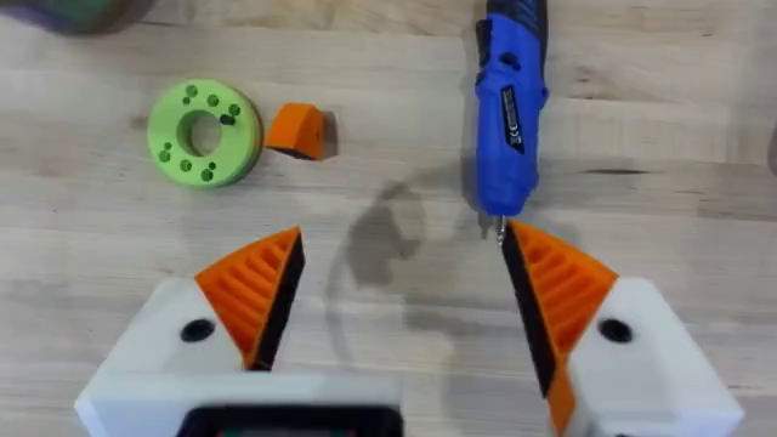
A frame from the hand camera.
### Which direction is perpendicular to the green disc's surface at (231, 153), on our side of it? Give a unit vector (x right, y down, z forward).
x=-0.06, y=0.04, z=-1.00

